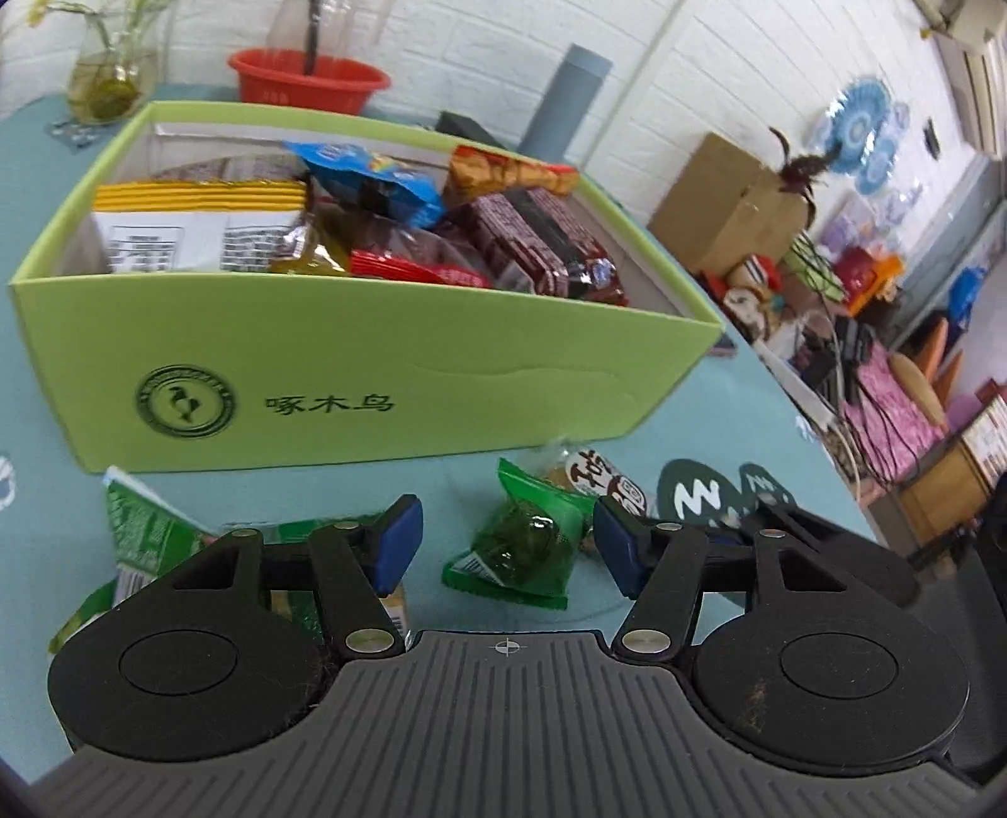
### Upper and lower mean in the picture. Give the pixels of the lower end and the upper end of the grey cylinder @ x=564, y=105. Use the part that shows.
x=537, y=160 and x=592, y=51

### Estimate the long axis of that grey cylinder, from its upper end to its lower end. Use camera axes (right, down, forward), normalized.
(-0.37, 0.64, 0.67)

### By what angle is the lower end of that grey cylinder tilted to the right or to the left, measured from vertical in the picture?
left by 27 degrees

